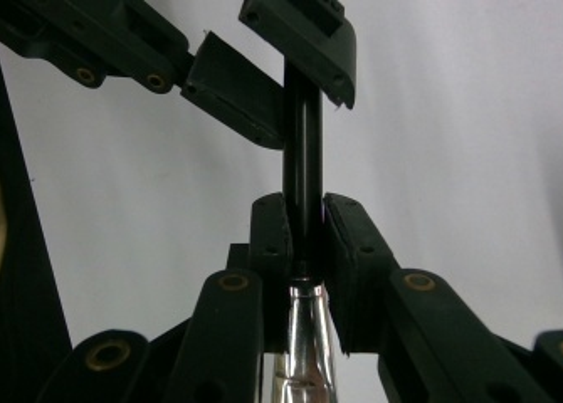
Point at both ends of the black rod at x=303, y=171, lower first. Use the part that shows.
x=307, y=277 and x=299, y=62

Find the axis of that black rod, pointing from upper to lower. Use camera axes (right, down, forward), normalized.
(0.03, 1.00, -0.07)

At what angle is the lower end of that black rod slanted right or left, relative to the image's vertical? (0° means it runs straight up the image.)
2° right.

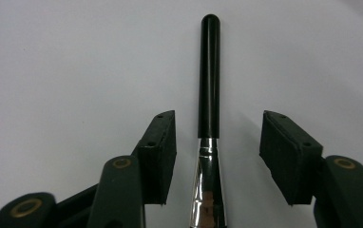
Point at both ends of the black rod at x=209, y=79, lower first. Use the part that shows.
x=208, y=138 and x=211, y=14

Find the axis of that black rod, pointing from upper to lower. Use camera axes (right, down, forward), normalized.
(-0.05, 0.98, -0.18)

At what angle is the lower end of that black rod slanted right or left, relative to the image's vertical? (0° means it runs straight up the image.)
1° left.

